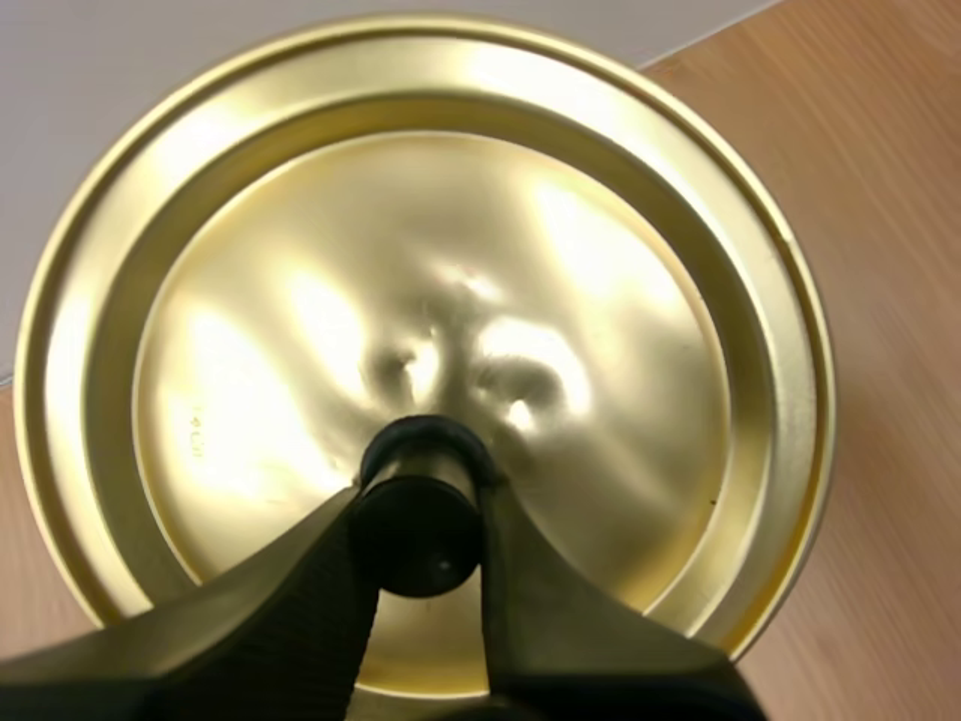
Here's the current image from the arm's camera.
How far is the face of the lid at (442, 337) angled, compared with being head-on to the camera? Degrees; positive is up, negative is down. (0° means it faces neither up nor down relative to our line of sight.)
-2
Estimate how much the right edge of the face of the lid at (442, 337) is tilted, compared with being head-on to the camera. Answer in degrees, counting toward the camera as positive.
4
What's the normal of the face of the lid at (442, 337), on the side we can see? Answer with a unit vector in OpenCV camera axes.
x=-0.01, y=0.07, z=-1.00
